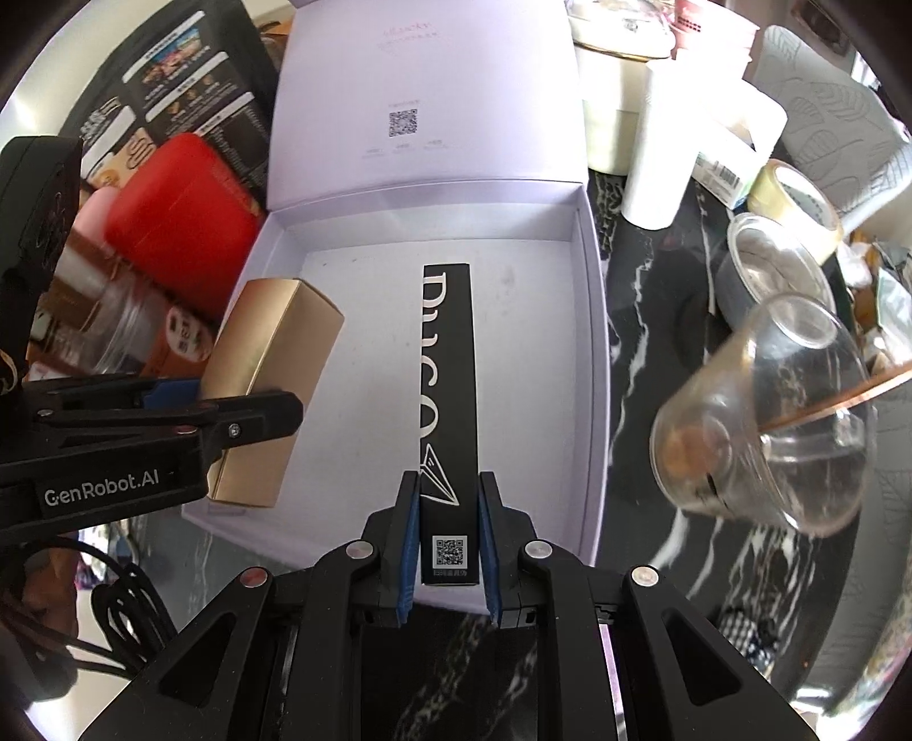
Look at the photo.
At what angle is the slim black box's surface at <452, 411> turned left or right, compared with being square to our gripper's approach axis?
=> 6 degrees left
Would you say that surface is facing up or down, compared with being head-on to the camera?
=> up
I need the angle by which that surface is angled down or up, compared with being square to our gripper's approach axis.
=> 34 degrees up
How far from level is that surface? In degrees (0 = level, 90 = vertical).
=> 6 degrees
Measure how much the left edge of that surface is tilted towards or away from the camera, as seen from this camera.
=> 4 degrees away from the camera
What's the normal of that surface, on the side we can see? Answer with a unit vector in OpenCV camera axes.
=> x=-0.06, y=-0.37, z=-0.93
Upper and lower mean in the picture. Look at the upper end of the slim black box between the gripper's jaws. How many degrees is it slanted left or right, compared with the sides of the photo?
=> 1 degree left
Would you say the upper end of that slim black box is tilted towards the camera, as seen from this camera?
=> nope
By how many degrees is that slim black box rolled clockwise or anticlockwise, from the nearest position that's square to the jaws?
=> 2 degrees anticlockwise
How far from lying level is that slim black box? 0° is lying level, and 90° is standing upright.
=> 3 degrees
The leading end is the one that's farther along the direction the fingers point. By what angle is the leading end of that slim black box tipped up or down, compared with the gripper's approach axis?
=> 56 degrees up
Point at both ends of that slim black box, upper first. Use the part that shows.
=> <444, 264> and <452, 584>
